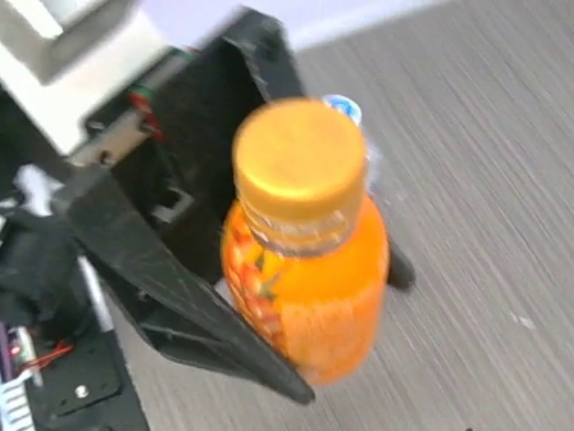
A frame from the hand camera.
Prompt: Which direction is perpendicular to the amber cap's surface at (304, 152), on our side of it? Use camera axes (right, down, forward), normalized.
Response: (0.00, -0.55, -0.83)

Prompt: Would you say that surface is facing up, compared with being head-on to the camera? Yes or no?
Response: yes

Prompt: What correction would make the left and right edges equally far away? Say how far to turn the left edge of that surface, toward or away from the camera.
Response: turn it 2° away from the camera

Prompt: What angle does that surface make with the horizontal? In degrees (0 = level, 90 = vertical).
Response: 4°

